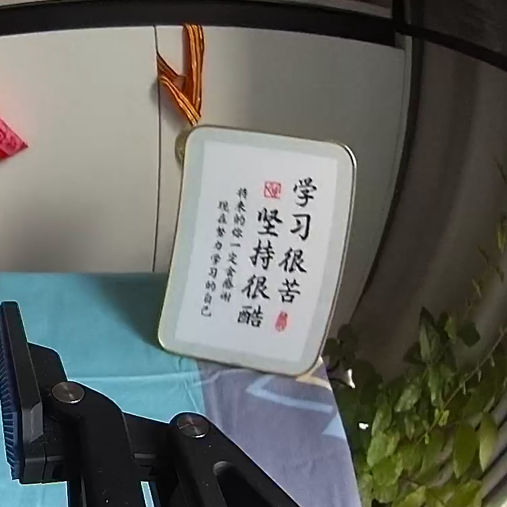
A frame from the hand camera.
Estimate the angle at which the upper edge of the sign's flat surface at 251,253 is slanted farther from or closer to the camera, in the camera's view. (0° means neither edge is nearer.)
closer to the camera by 8 degrees
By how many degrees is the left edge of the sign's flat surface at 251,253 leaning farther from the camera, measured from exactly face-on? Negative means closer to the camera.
-4
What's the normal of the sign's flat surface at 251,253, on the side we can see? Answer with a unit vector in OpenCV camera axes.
x=0.08, y=0.13, z=-0.99
